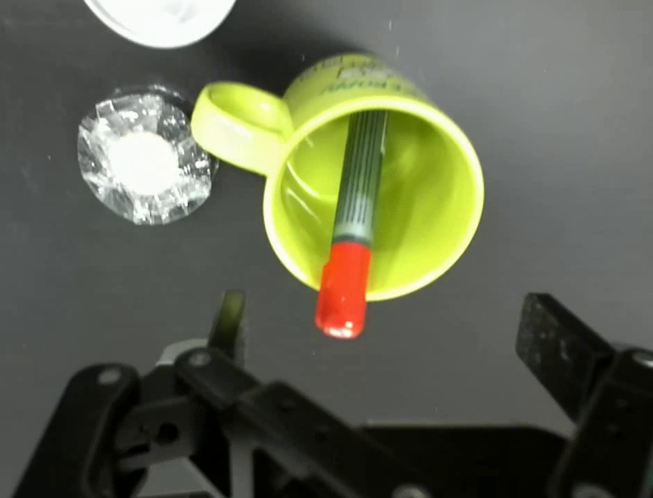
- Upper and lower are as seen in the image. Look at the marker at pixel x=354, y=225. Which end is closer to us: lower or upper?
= the lower end
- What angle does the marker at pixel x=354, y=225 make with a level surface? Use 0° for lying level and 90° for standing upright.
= 58°
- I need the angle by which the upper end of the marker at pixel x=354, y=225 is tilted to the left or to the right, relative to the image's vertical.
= to the right by 7°
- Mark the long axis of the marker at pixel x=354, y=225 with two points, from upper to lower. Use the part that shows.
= x=369, y=109 and x=340, y=338
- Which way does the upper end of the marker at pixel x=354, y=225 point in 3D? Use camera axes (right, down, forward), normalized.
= (0.13, -0.86, 0.49)
